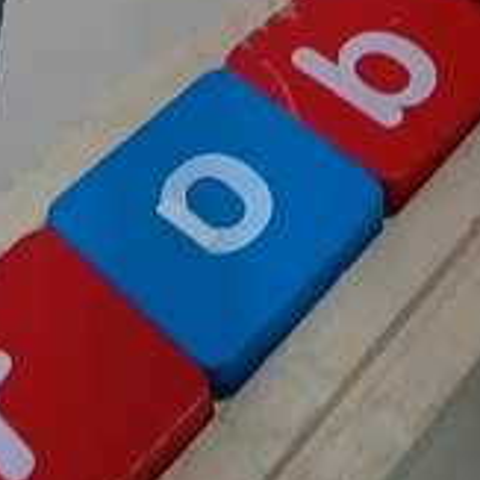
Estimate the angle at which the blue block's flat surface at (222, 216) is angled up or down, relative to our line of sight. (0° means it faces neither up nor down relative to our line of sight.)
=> Up by 32°.
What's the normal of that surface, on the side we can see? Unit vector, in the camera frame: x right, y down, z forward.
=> x=-0.07, y=-0.51, z=-0.86
